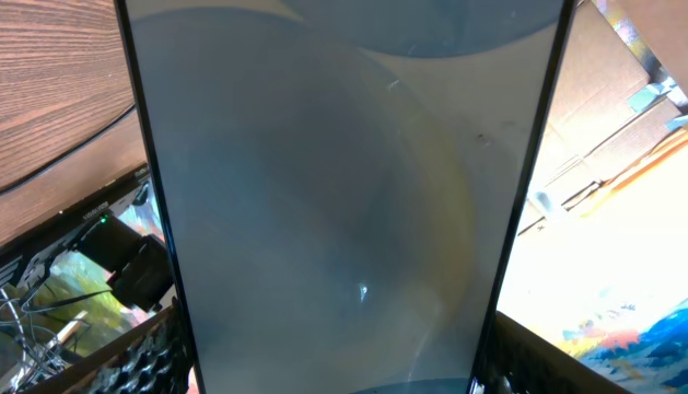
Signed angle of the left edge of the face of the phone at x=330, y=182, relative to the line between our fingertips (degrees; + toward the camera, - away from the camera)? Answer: -1
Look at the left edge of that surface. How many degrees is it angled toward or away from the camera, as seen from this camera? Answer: 2° away
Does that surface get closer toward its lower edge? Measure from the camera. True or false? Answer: false
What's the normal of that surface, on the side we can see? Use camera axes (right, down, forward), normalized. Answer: x=-0.01, y=0.38, z=-0.93
